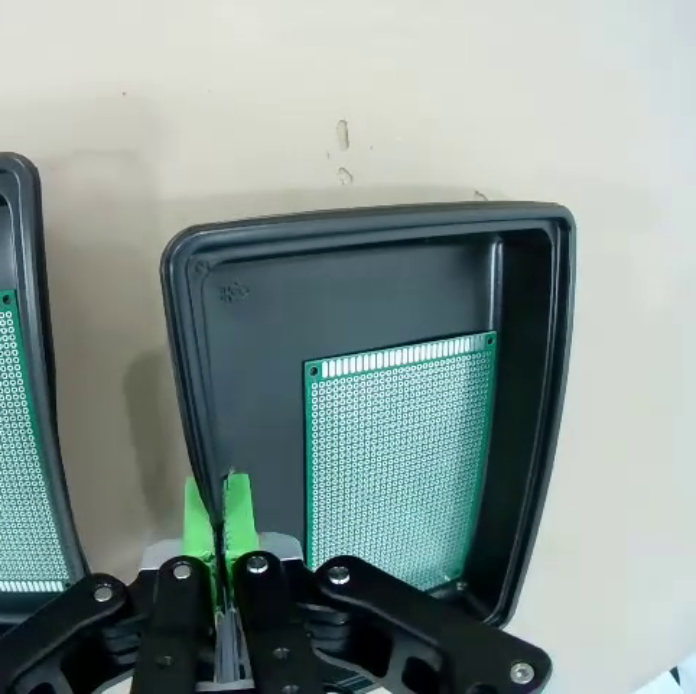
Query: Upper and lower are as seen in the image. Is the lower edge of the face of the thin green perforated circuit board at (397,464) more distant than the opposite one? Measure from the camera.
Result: yep
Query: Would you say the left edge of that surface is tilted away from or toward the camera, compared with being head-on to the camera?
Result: toward the camera
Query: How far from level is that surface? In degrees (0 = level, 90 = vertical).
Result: 3 degrees
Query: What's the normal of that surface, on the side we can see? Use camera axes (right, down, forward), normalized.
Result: (0.39, 0.27, -0.88)
